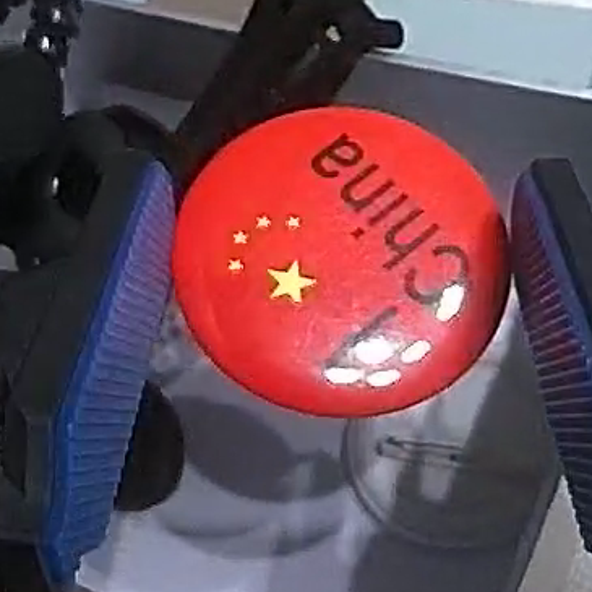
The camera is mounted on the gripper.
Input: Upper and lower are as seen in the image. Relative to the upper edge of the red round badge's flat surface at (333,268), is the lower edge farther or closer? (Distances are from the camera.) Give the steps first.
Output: Normal (right, down, forward): [-0.02, -0.31, -0.95]
Result: Closer
